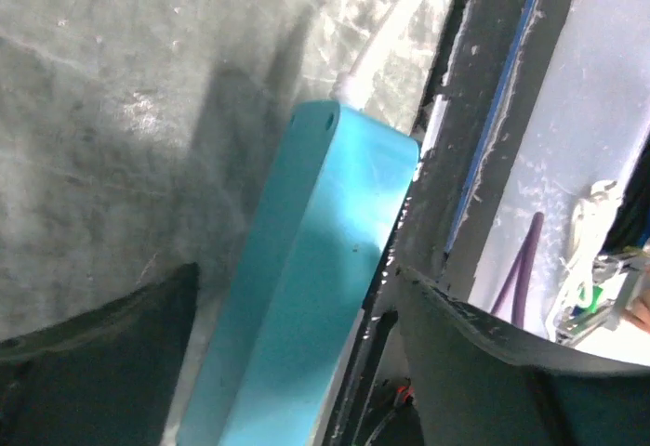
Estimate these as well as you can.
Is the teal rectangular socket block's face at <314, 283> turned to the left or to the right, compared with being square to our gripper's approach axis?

Right

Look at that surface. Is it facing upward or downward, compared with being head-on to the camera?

Down

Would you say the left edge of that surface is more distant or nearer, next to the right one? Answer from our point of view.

Nearer

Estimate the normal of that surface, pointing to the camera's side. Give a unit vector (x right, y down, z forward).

(0.43, 0.26, -0.87)

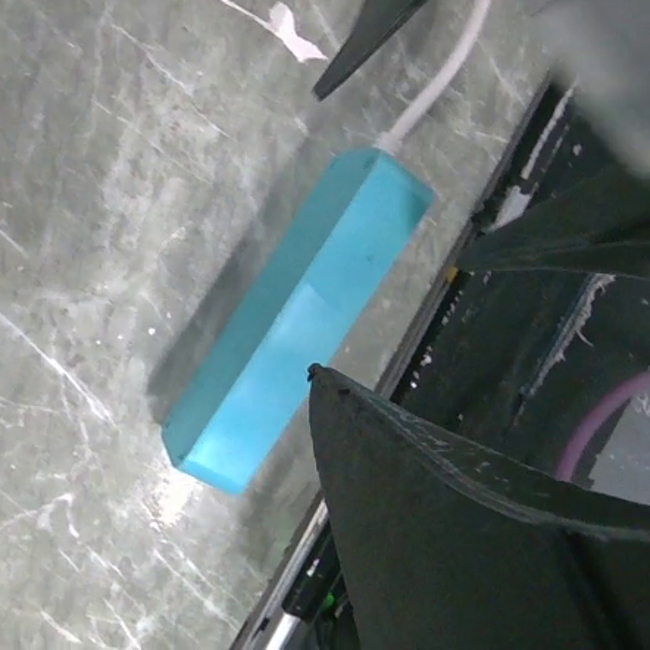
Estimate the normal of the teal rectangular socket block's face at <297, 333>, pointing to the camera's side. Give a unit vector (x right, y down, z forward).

(0.38, 0.21, -0.90)

